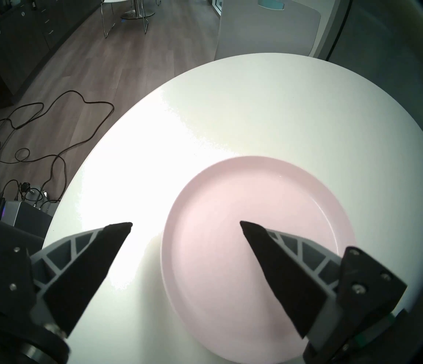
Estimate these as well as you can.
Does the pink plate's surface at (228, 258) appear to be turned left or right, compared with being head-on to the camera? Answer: Right
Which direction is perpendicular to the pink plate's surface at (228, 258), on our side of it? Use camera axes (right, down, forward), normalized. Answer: (0.13, -0.47, -0.87)
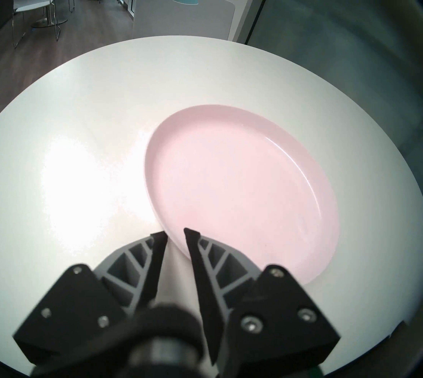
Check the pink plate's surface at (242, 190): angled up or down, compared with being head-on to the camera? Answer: Up
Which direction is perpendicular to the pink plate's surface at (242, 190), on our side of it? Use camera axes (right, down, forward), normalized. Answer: (0.30, -0.49, -0.82)
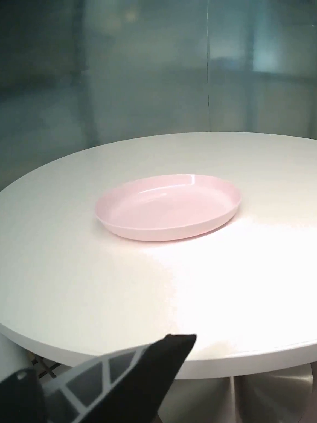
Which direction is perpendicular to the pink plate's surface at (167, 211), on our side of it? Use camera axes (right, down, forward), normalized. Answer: (-0.15, -0.90, -0.41)
